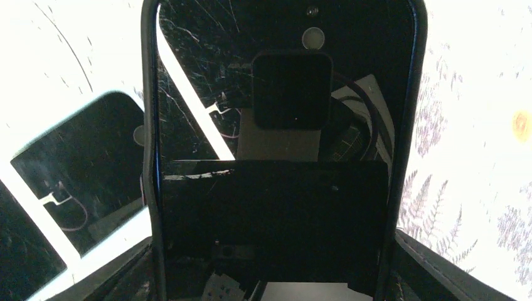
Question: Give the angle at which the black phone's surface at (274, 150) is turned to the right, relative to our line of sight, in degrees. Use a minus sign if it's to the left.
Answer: 2

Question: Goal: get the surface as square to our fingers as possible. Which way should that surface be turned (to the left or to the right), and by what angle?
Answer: Turn it 2 degrees left

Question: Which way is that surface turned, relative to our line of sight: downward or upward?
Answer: Down

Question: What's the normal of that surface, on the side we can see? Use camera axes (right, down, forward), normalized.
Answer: [0.00, 0.20, -0.98]

